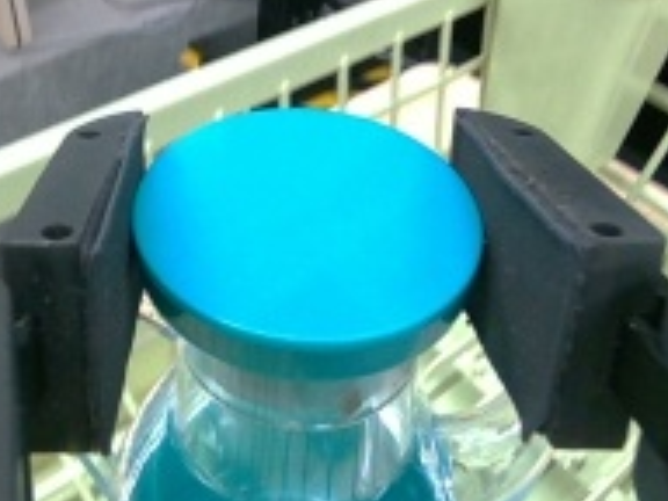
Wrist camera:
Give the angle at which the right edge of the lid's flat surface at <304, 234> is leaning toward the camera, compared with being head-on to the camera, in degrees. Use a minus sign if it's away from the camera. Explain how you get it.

Normal (right, down, forward): (0.09, -0.72, -0.68)
Result: -6

